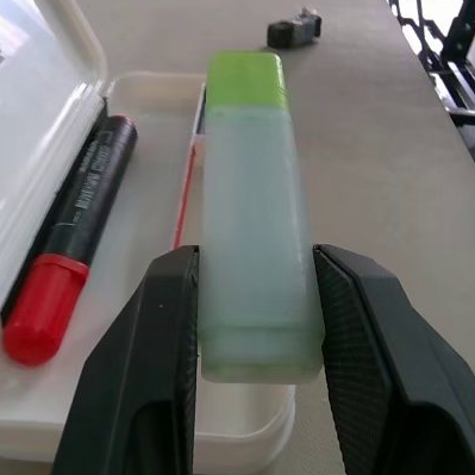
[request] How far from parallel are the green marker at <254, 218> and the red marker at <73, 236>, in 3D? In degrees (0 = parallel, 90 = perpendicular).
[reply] 6 degrees
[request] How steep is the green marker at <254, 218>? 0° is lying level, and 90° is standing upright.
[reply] 6 degrees
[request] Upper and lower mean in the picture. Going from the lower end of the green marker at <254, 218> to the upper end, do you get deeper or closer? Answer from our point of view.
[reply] Deeper
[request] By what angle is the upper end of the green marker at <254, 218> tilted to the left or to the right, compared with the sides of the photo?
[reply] 3 degrees left
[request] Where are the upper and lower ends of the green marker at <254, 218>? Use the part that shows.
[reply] <244, 50> and <264, 384>
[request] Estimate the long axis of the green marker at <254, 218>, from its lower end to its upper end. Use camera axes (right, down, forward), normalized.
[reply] (-0.02, -0.77, 0.64)
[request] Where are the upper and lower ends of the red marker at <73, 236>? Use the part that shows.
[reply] <122, 116> and <22, 364>
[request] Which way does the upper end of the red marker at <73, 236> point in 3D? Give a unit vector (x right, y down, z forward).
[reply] (0.05, -0.72, 0.70)
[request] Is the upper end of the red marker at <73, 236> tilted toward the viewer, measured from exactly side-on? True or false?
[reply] False
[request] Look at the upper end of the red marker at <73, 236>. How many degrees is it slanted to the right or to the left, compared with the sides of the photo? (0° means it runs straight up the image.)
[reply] 22 degrees right
